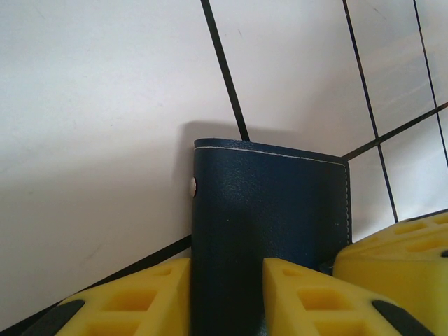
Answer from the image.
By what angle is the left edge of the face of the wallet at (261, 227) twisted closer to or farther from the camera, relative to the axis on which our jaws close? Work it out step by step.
Normal (right, down, forward): x=0.50, y=-0.07, z=-0.86
Line between the fingertips: x=1.00, y=0.00, z=0.00
Result: 30 degrees closer to the camera
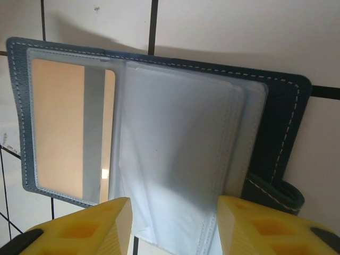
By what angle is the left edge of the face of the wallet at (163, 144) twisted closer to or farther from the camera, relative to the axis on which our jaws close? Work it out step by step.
Normal (right, down, forward): x=-0.43, y=0.20, z=-0.88
Line between the fingertips: x=1.00, y=-0.02, z=-0.01
Result: 25 degrees farther from the camera
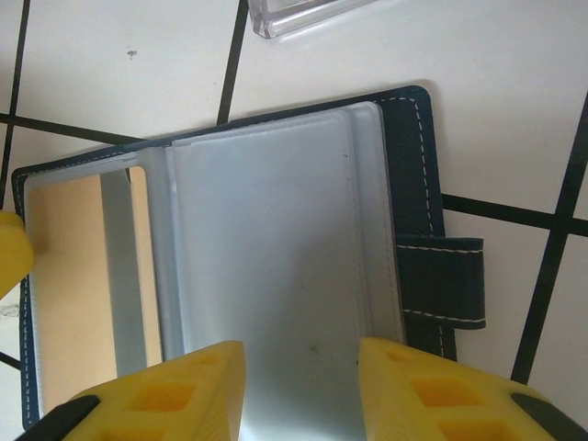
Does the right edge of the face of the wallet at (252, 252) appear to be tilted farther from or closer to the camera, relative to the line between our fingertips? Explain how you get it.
Normal (right, down, forward): x=-0.35, y=0.02, z=-0.94
Line between the fingertips: x=1.00, y=-0.02, z=-0.01
Result: Closer to the camera
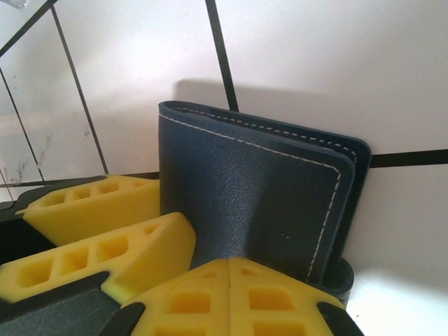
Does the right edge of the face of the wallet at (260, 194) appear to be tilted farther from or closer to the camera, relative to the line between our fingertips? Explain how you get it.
Normal (right, down, forward): x=-0.55, y=0.25, z=-0.80
Line between the fingertips: x=1.00, y=-0.02, z=-0.01
Result: Closer to the camera
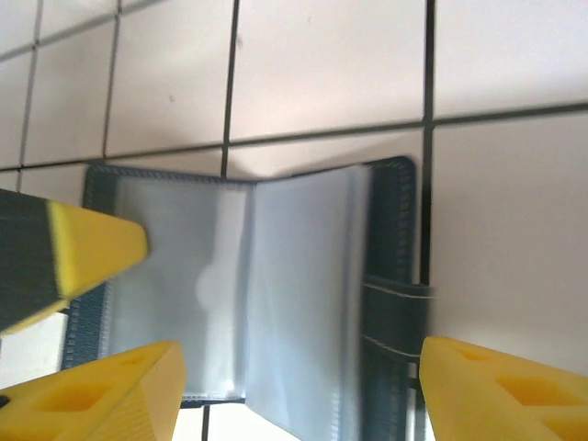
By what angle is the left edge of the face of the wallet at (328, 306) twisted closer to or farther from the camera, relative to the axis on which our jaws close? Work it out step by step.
Normal (right, down, forward): x=-0.57, y=-0.08, z=-0.82
Line between the fingertips: x=1.00, y=-0.02, z=-0.01
Result: 34 degrees farther from the camera
